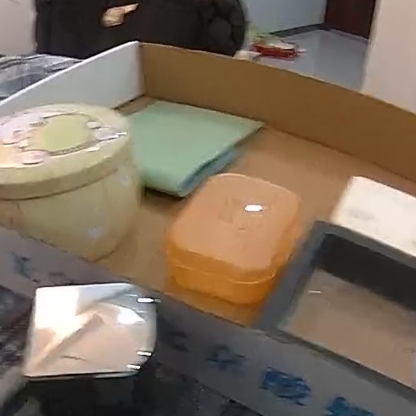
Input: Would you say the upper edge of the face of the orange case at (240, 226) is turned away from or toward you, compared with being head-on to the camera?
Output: Away from me
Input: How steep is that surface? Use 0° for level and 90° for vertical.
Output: 3°
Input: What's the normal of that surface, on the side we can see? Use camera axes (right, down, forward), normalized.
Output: [0.05, -0.81, -0.59]
